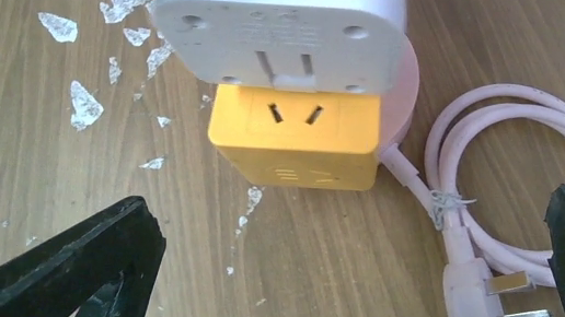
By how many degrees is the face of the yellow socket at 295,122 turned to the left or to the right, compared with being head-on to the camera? 9 degrees left.
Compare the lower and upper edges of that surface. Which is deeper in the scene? Upper.
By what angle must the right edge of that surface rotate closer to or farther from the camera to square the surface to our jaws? Turn it 1 degree farther from the camera.
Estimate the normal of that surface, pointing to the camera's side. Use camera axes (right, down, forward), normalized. [-0.18, -0.20, -0.96]
